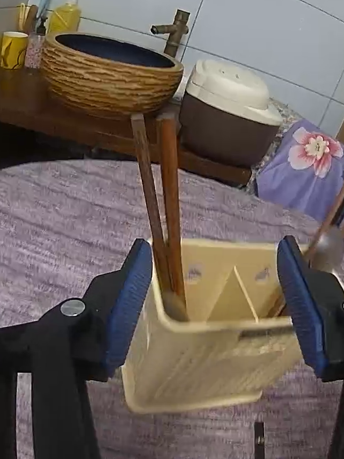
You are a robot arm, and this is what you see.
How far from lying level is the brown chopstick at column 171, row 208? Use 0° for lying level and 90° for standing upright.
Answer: 68°.
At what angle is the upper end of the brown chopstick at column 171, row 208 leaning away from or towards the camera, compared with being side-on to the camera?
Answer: Towards by 25°.
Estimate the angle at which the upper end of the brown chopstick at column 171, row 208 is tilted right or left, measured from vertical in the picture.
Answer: Left by 4°.
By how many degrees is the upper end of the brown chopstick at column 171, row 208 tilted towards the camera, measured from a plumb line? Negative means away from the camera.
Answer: -8
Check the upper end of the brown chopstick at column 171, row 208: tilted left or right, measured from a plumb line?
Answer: Left.
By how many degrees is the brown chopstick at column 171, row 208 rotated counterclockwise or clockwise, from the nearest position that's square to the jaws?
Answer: Counterclockwise by 1°.
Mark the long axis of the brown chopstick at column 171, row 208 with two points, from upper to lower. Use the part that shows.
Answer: column 167, row 114 and column 178, row 302
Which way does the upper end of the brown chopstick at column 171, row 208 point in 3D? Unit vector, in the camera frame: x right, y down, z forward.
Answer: (-0.06, -0.89, -0.45)
